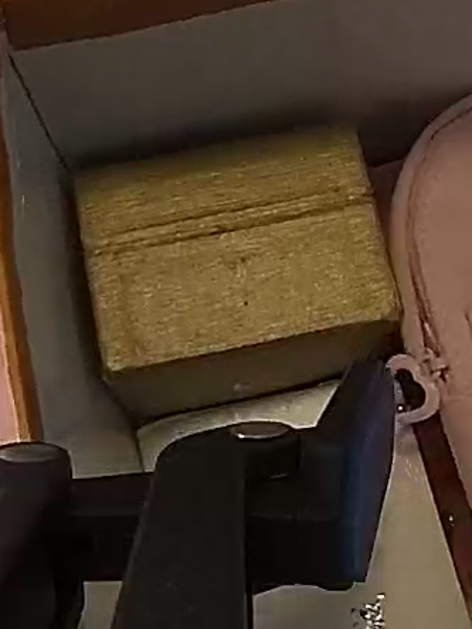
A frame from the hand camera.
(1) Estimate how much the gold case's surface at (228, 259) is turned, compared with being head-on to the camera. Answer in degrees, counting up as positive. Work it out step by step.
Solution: Normal (right, down, forward): [-0.02, -0.24, -0.97]
Result: 17
